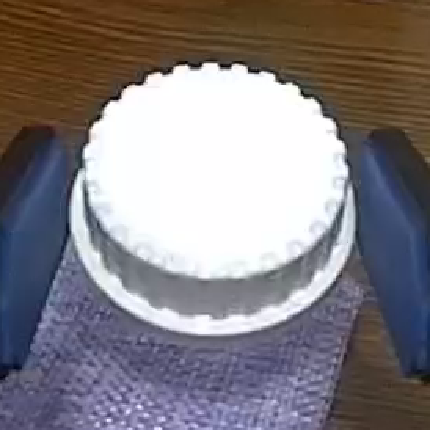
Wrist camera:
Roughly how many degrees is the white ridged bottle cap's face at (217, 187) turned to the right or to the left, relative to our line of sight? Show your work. Normal (right, down, forward): (-0.02, -0.52, -0.85)
Result: 1° left.
